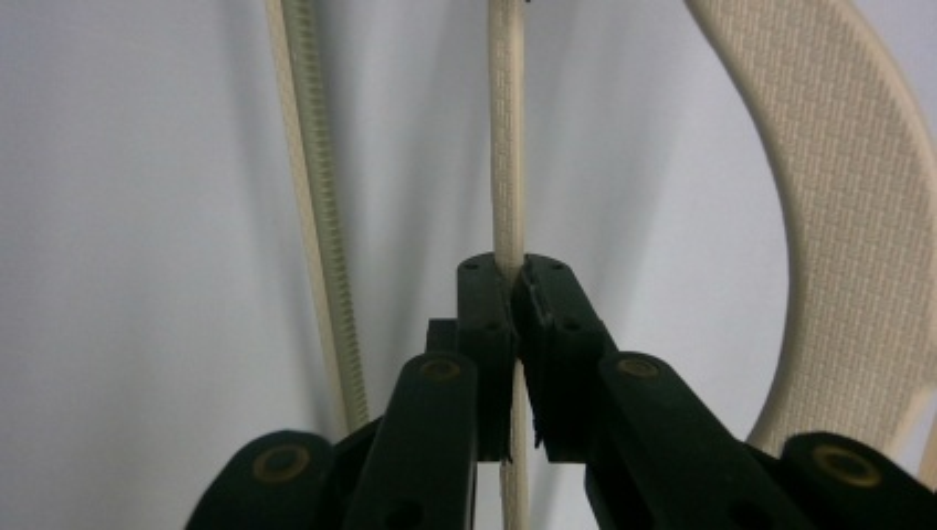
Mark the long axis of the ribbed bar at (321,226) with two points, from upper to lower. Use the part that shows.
(286,0) and (353,430)
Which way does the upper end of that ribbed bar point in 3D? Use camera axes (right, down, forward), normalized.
x=-0.08, y=-0.97, z=-0.24
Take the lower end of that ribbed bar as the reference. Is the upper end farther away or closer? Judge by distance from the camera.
closer
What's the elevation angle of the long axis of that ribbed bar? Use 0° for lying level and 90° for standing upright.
0 degrees
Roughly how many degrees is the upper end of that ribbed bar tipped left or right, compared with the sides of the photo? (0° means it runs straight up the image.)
9 degrees left
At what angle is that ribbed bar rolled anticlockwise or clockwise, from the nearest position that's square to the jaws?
5 degrees anticlockwise
